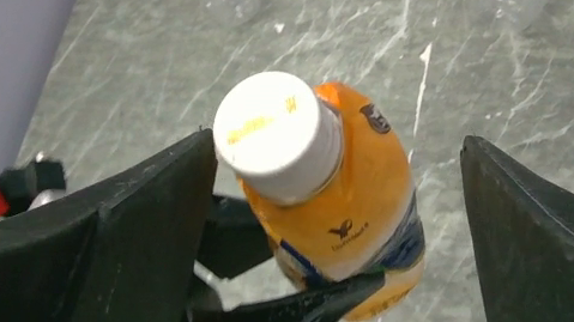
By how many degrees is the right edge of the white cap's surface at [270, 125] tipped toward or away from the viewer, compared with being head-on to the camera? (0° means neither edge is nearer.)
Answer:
Toward the viewer by 18°
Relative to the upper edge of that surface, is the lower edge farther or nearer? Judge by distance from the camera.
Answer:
Nearer
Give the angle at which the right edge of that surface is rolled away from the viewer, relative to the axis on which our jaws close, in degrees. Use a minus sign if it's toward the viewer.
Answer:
-8
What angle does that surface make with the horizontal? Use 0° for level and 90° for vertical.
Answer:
9°
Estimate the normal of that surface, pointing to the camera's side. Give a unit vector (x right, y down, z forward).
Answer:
[-0.27, -0.25, -0.93]
